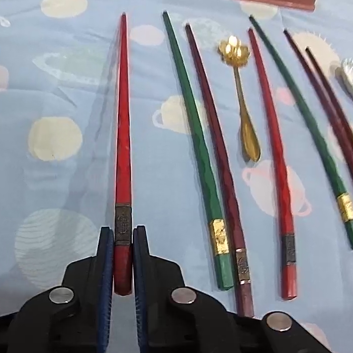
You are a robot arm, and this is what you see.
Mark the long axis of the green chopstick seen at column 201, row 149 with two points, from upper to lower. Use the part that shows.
column 163, row 12 and column 227, row 289

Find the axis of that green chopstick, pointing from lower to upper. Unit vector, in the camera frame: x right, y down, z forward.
x=-0.15, y=-0.89, z=0.43

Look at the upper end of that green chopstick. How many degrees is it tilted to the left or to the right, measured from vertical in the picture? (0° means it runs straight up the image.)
Left by 13°

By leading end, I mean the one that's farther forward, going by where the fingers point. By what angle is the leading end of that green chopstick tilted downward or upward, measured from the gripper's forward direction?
Up by 44°

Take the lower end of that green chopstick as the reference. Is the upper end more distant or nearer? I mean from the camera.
More distant

